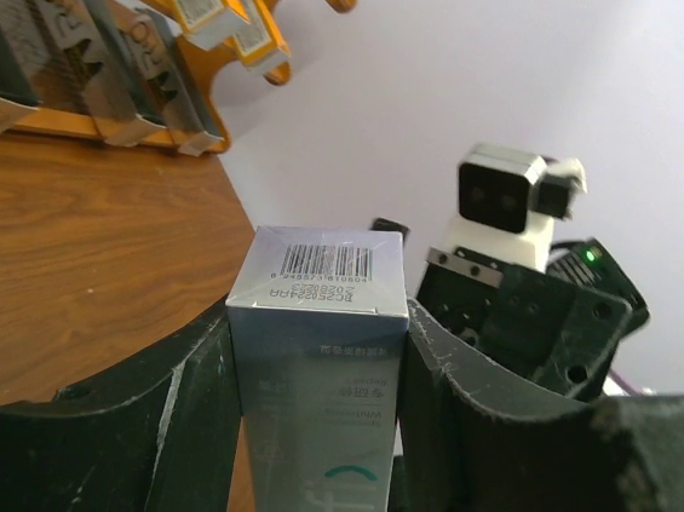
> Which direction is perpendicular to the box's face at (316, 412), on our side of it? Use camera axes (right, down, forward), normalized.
x=-0.11, y=0.57, z=-0.81
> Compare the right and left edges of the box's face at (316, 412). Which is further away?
The left edge
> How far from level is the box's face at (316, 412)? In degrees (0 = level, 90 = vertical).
82°
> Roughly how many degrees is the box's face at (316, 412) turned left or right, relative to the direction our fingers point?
6° left
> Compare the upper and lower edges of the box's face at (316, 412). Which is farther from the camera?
The lower edge
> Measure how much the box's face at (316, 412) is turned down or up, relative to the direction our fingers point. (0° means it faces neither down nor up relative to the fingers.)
17° up
